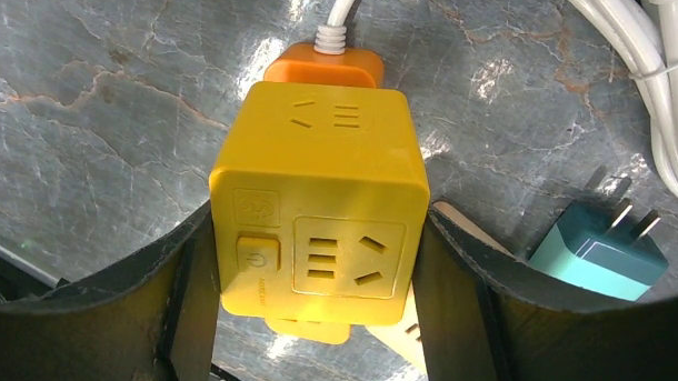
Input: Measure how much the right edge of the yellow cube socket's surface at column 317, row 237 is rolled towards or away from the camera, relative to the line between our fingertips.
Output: towards by 2°
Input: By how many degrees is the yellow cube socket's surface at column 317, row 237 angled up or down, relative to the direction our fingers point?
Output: up by 24°
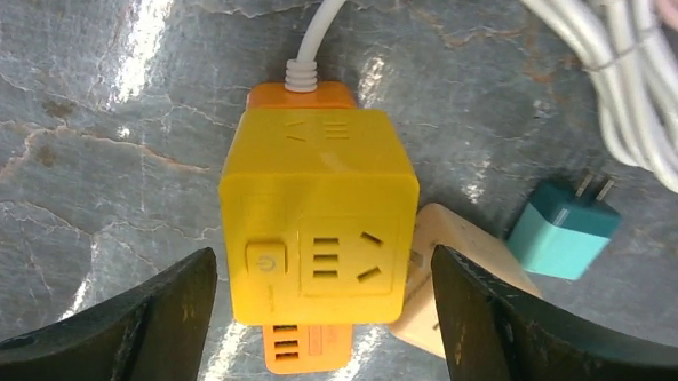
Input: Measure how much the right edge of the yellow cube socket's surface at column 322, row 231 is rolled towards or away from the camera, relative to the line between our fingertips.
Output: away by 4°
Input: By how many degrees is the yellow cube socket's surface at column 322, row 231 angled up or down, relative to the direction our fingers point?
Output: up by 22°
